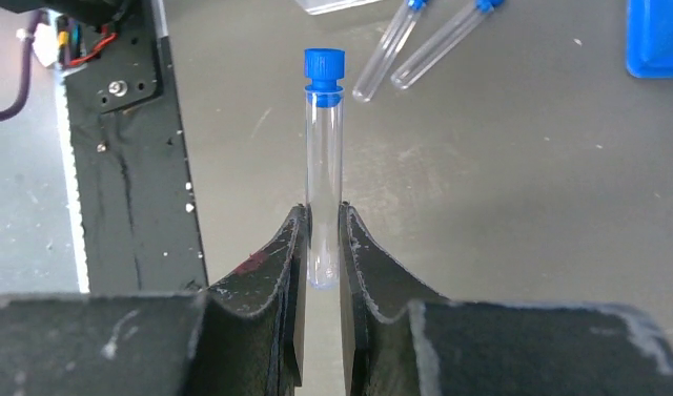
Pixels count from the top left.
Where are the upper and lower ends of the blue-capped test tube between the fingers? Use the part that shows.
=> 323,49 and 325,288
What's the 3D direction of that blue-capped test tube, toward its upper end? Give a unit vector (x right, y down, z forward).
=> (0.01, -0.87, -0.49)
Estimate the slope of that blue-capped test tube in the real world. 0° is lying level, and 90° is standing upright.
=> 26°.
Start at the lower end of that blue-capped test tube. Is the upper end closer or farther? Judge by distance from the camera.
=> Closer.
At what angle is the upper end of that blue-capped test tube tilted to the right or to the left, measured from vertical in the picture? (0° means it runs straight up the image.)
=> 0°.
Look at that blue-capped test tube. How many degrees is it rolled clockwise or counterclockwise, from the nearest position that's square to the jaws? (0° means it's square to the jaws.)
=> 0°.
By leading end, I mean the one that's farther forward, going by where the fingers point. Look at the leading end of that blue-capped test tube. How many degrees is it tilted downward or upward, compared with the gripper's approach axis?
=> 64° up.
